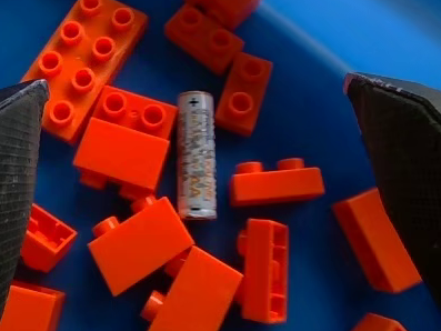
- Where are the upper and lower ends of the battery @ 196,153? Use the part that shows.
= 195,91 and 197,219
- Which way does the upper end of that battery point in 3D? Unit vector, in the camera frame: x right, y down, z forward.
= [-0.02, -0.98, 0.18]
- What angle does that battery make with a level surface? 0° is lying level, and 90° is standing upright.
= 2°.
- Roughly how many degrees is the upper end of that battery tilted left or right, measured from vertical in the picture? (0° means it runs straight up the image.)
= 1° left.
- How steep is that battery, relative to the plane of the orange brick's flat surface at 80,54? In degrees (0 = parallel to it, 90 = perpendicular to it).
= 4°.
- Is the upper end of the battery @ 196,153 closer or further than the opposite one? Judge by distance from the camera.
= Further.
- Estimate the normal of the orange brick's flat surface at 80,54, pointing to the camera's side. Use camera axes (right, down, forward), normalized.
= [0.15, -0.25, -0.96]
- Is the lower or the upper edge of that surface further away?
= Upper.
